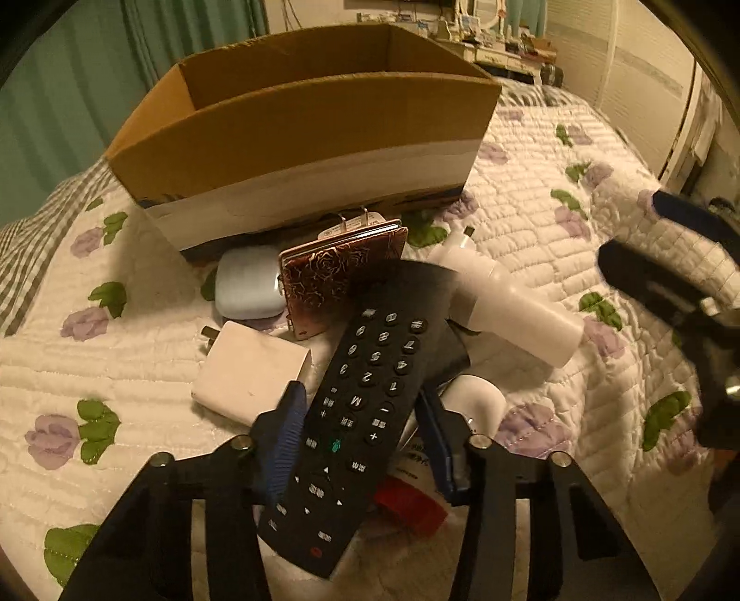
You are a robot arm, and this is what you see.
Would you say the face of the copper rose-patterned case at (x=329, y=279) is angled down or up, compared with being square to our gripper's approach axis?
Down
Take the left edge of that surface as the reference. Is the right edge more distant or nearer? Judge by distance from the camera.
More distant
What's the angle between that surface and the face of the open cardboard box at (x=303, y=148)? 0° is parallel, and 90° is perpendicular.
15 deg
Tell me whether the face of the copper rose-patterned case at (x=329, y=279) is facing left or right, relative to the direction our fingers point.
Right
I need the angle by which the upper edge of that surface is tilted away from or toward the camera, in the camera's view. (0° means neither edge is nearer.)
Toward by 42 deg
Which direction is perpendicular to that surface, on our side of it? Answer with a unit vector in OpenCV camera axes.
(0.47, 0.67, -0.58)
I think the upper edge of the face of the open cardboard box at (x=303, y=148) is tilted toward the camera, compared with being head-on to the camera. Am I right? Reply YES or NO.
YES
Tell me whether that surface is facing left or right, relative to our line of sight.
Right
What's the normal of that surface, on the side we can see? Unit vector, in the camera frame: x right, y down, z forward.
(0.33, 0.84, -0.43)
